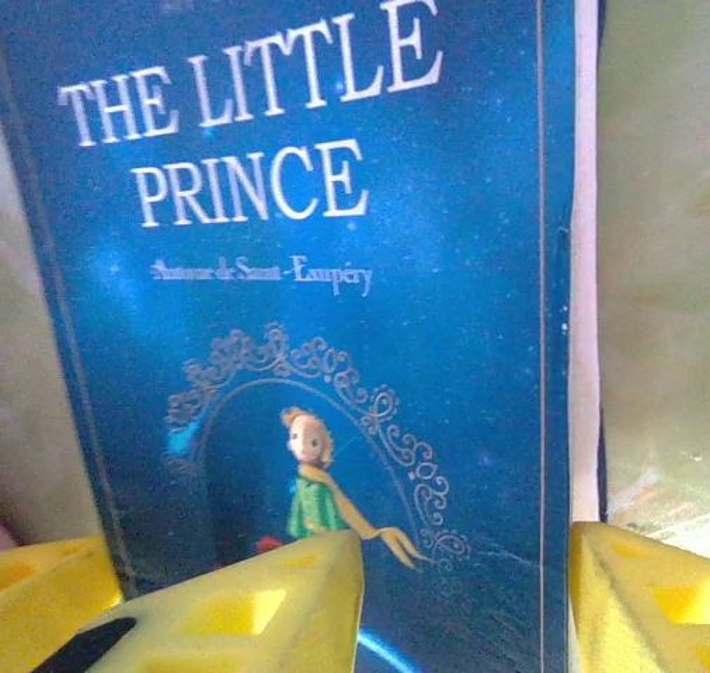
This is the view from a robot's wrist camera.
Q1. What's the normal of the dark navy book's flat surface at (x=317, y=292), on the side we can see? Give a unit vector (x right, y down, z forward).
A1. (-0.55, 0.23, -0.80)

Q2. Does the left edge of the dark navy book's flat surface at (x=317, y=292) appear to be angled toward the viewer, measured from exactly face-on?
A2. No

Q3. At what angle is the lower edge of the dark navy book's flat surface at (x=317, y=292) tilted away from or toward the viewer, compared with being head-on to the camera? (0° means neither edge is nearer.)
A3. 12 degrees away from the viewer

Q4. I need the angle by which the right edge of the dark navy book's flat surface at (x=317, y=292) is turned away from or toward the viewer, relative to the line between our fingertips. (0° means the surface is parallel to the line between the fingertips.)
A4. 23 degrees toward the viewer

